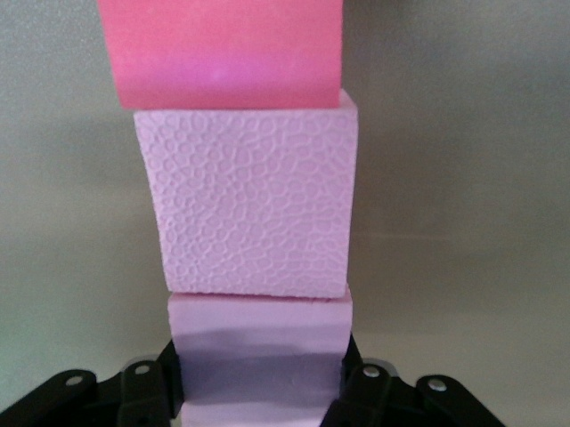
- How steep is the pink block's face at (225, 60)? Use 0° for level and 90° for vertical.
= 4 degrees
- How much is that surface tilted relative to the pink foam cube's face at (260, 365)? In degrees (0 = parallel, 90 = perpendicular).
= 7 degrees
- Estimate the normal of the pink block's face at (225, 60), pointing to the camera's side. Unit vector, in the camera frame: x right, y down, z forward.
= (-0.07, 0.45, -0.89)
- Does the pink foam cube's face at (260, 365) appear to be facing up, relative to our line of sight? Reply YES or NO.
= NO
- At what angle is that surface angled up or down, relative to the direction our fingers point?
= down by 15 degrees
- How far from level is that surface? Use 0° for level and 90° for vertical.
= 4 degrees
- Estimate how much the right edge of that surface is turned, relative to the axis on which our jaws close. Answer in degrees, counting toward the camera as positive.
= 2
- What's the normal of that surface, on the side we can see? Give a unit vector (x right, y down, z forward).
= (-0.04, 0.34, -0.94)
